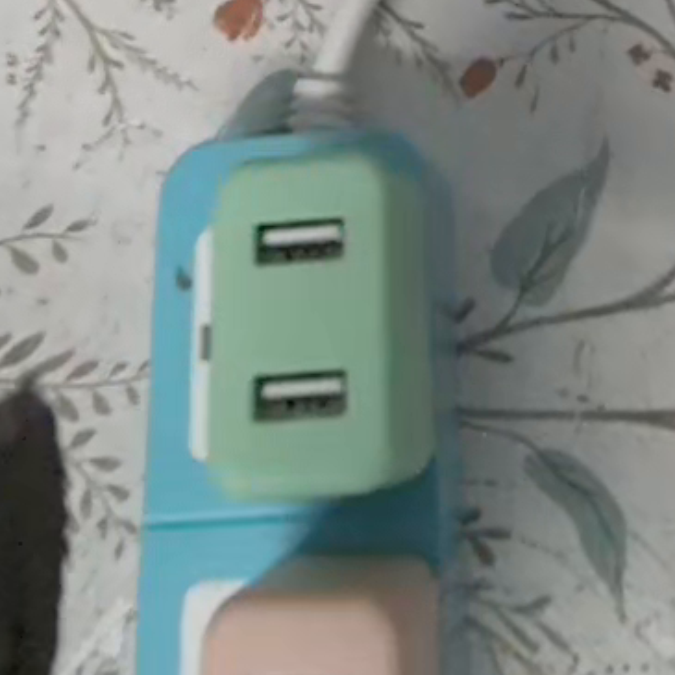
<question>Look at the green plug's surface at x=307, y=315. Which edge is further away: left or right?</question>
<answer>the left edge</answer>
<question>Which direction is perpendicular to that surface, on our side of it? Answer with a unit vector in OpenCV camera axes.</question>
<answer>(-0.21, 0.01, -0.98)</answer>
